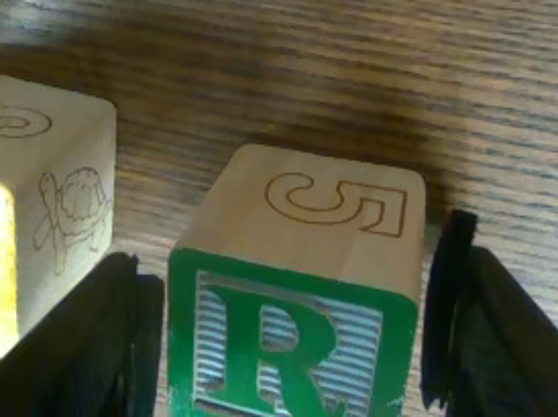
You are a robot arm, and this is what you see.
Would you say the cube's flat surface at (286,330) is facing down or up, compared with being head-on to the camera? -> down
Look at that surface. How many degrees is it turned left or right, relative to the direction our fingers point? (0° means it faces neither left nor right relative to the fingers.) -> 12° left
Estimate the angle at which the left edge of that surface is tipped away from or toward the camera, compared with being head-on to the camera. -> 12° away from the camera
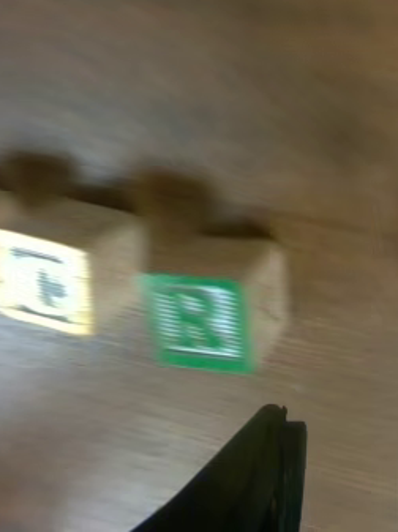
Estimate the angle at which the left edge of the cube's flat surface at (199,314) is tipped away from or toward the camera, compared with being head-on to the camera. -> 30° away from the camera
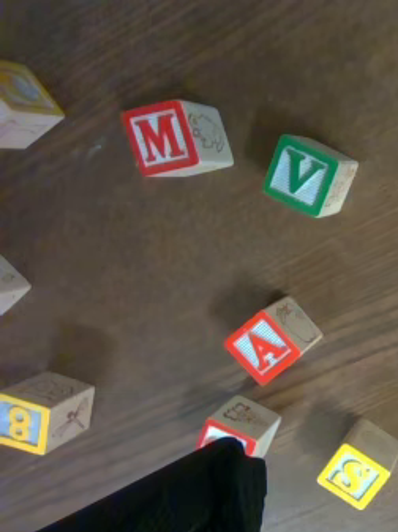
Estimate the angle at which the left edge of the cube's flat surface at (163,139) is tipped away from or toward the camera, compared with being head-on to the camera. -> 36° away from the camera
